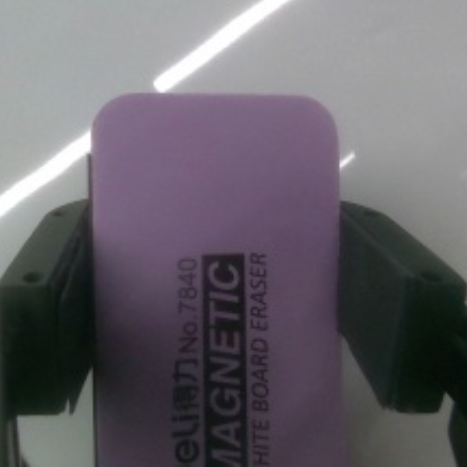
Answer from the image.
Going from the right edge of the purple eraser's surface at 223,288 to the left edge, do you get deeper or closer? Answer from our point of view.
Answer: Closer.
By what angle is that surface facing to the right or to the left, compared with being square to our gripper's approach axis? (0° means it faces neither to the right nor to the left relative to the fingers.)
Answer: Right by 3°.
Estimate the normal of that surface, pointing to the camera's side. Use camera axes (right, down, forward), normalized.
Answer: (0.18, -0.03, -0.98)
